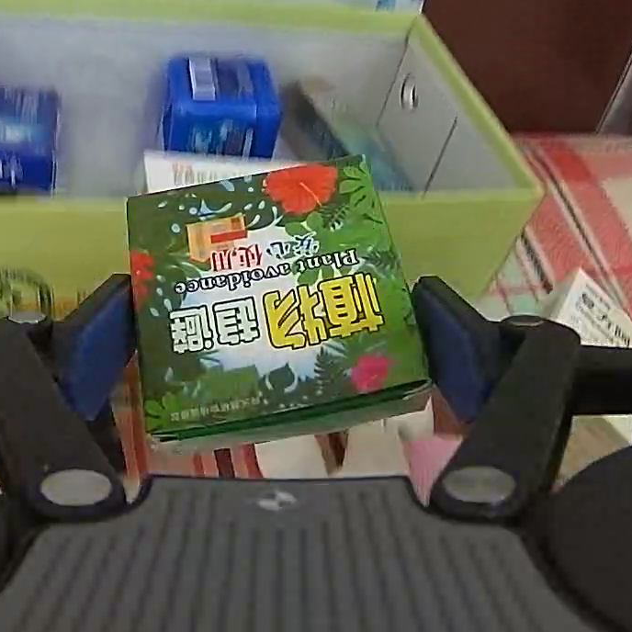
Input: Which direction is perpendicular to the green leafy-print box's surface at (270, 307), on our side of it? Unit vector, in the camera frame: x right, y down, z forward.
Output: [0.05, -0.40, -0.92]
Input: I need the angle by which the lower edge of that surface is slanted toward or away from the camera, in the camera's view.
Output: toward the camera by 24 deg
